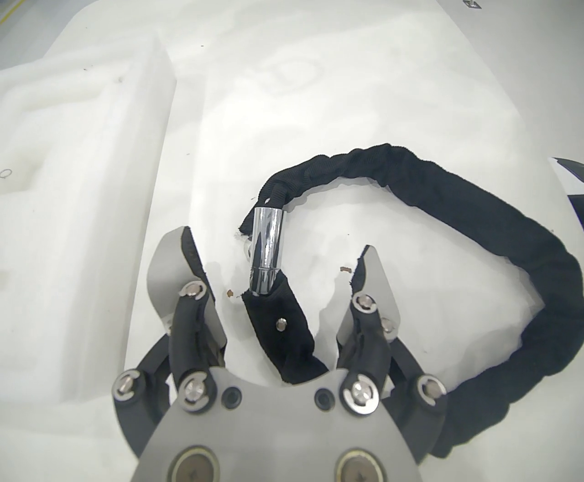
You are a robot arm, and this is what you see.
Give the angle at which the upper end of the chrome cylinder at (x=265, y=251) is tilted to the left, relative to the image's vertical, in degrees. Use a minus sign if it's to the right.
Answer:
-5
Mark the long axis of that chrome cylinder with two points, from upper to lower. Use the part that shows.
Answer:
(x=268, y=207) and (x=261, y=295)
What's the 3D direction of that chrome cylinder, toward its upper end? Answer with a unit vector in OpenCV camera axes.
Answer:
x=0.08, y=-1.00, z=0.04
